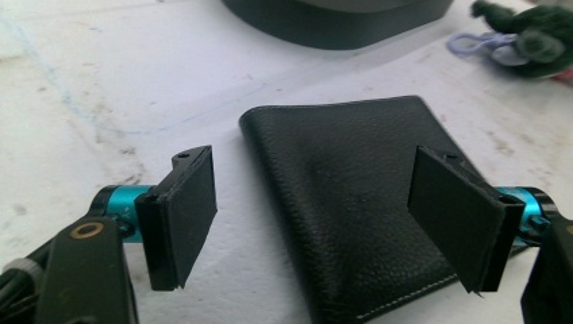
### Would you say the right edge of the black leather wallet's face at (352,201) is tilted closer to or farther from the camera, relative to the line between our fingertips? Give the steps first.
Normal (right, down, forward): (0.24, -0.59, -0.77)
Line between the fingertips: (1.00, 0.01, 0.00)
Result: farther

